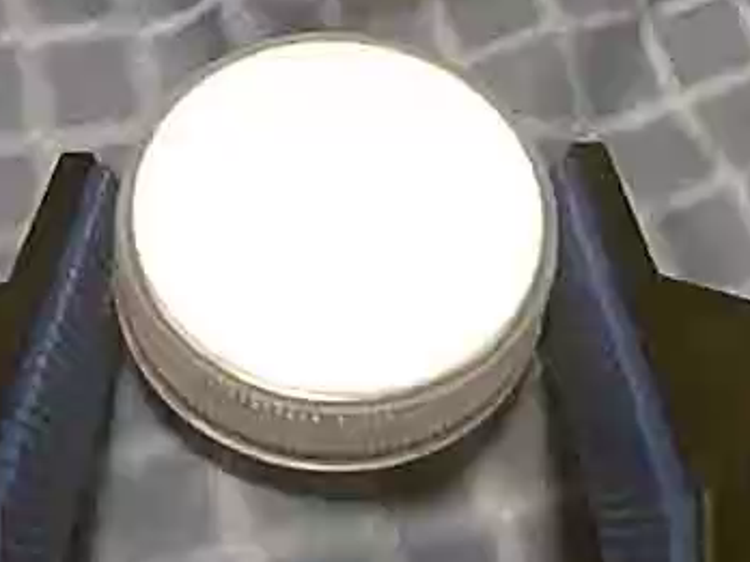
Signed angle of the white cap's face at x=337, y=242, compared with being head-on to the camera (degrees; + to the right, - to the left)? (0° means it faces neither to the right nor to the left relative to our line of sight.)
1
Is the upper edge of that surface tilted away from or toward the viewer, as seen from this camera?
Away.
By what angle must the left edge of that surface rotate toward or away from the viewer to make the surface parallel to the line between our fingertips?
0°.
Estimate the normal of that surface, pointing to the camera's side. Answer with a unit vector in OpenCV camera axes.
(0.04, -0.32, -0.95)
